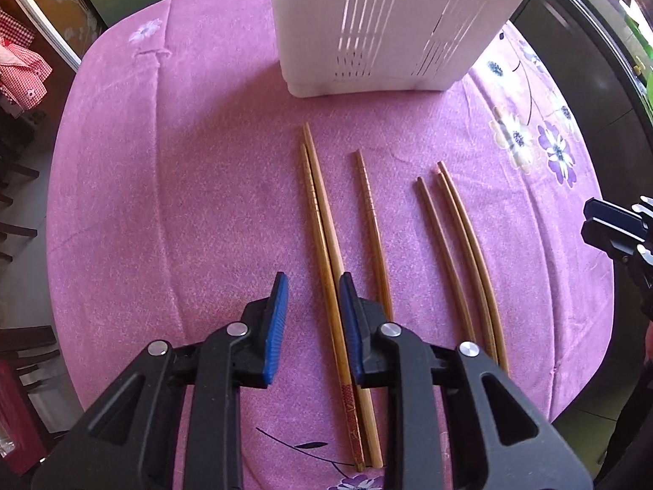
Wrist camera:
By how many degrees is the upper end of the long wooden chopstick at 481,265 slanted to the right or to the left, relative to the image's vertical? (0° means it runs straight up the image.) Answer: 17° left
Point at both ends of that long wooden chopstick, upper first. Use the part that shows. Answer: 439,161 and 504,373
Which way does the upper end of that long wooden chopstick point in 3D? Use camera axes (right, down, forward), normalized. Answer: [-0.35, -0.93, 0.07]
